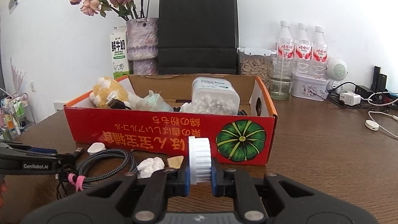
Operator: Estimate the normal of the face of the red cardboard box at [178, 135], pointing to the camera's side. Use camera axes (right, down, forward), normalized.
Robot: x=-0.19, y=0.42, z=-0.89
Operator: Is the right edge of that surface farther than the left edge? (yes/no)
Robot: no
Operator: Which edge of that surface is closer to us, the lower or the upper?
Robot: upper
